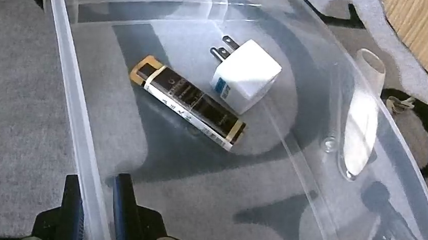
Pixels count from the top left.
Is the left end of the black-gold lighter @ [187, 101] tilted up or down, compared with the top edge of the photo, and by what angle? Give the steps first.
Ends: left [134, 65]; right [238, 138]
Result: up by 35 degrees
